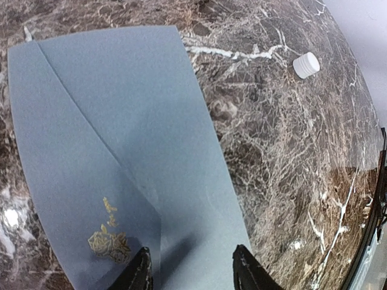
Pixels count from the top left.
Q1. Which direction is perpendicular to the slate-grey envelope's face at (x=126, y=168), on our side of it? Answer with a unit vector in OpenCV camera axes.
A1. (0.46, -0.17, -0.87)

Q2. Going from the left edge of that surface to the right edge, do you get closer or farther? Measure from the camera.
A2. farther

